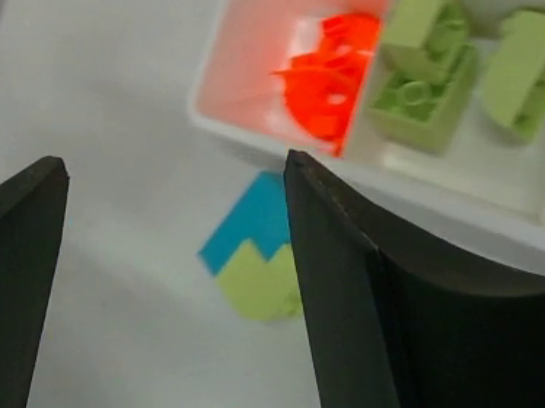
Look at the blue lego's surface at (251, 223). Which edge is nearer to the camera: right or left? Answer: The right edge.
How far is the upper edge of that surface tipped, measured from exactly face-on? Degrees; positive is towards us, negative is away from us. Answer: -6
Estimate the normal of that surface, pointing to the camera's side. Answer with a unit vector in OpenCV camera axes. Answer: [-0.59, -0.10, -0.80]
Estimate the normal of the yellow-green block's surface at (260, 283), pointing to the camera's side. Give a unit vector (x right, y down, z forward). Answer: [-0.58, -0.09, -0.81]
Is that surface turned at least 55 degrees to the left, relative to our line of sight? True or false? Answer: False.
